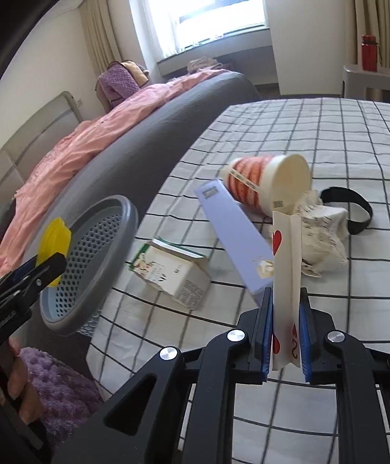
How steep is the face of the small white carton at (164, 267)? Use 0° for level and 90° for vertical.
1 degree
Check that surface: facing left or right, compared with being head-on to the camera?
Left
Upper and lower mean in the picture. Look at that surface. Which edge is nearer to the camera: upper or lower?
The lower edge
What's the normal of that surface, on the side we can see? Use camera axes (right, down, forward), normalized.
[-0.42, -0.62, -0.66]
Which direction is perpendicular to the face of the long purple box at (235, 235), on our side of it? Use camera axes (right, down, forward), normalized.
[-0.42, -0.63, -0.65]
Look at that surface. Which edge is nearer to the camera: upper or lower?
The lower edge
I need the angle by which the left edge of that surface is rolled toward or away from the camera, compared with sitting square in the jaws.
Away from the camera by 7 degrees
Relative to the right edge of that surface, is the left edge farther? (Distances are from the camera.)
Yes
